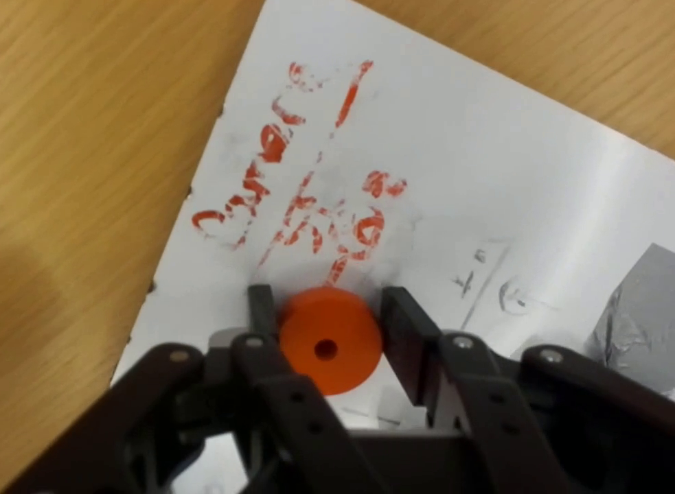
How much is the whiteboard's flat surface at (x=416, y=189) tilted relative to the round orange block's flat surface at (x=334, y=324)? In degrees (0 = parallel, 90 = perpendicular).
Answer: 5 deg.
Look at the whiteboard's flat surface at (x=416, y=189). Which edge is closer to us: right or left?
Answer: Left.
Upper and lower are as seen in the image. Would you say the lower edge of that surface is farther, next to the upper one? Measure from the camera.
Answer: Yes.
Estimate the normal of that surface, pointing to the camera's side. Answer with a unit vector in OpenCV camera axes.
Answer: [0.22, 0.28, -0.93]
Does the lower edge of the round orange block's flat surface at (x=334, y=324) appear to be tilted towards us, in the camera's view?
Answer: No.
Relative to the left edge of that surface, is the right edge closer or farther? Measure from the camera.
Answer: Farther.
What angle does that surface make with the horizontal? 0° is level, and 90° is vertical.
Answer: 5 deg.
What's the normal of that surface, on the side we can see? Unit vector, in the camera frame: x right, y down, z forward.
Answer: [0.18, 0.21, -0.96]
